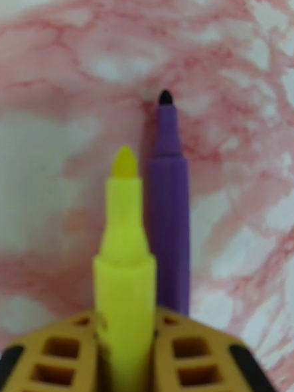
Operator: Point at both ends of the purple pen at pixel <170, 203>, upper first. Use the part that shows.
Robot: <162, 90> and <173, 315>
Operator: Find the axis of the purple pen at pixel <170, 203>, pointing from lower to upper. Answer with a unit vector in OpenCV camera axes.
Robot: x=-0.06, y=-1.00, z=-0.02
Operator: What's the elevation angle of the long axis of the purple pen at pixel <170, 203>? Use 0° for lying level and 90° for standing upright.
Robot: 4 degrees
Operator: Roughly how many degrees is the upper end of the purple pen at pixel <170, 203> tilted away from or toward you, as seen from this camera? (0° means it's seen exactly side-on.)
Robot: toward me by 4 degrees
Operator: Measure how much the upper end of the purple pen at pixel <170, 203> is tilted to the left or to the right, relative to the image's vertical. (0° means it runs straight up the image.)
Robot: to the left by 3 degrees
